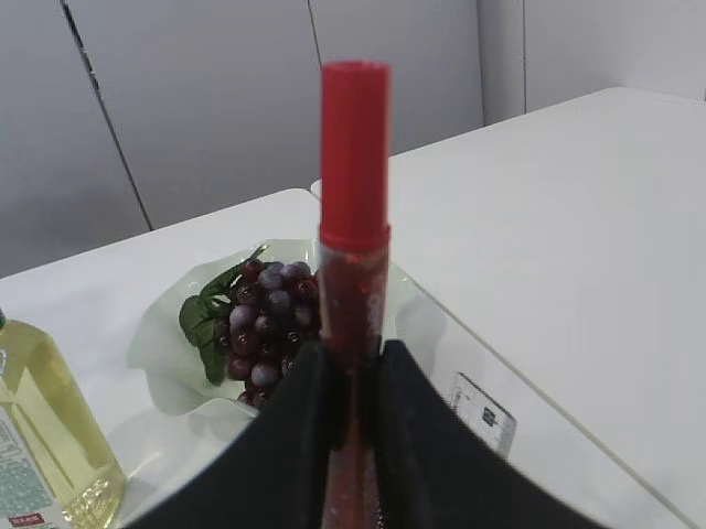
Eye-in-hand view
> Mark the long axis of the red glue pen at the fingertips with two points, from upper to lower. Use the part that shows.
[355, 62] and [352, 528]
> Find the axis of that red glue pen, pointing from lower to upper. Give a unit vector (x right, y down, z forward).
(0.00, -0.90, -0.43)
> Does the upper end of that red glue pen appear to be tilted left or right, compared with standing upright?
right
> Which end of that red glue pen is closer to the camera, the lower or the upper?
upper
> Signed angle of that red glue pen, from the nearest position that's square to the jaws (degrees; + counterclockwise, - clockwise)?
0
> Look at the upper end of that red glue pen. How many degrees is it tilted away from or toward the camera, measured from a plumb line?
4 deg away
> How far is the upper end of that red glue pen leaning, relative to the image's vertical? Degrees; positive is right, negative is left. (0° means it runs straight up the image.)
0
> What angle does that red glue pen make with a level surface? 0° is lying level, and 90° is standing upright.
79 deg
